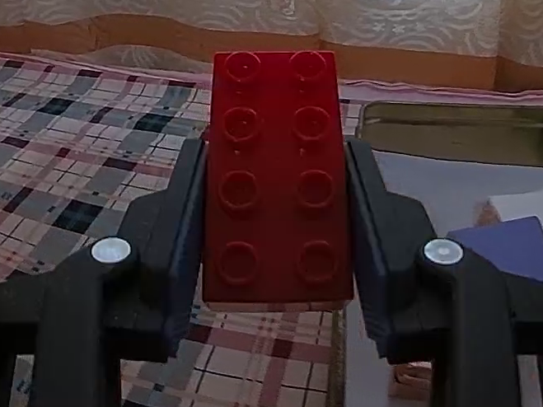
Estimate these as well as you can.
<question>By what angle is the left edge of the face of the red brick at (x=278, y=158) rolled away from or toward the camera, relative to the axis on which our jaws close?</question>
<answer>1° away</answer>
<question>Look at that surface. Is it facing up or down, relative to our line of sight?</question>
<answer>up</answer>
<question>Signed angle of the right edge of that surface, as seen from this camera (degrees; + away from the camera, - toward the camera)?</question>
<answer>0</answer>
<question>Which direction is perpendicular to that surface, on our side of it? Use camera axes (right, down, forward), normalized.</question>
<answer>x=-0.01, y=-0.32, z=-0.95</answer>
